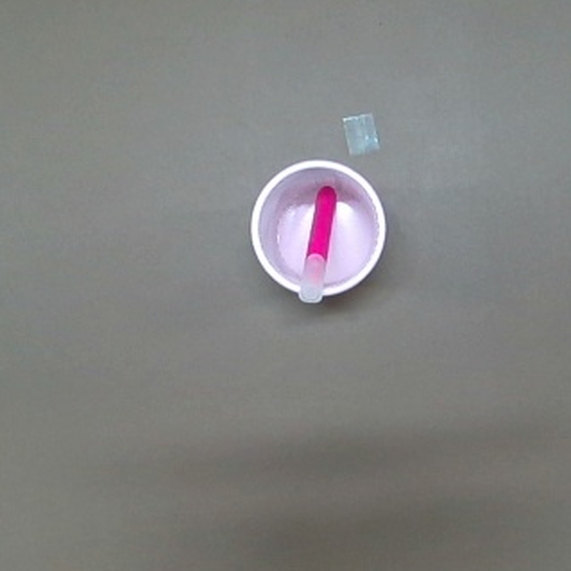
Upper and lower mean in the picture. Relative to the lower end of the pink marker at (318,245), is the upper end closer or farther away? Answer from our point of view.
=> farther away
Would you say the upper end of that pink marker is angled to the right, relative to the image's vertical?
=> yep
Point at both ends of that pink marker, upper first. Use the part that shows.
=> (329,186) and (308,302)
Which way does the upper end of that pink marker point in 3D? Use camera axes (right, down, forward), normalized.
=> (0.15, -0.72, 0.67)
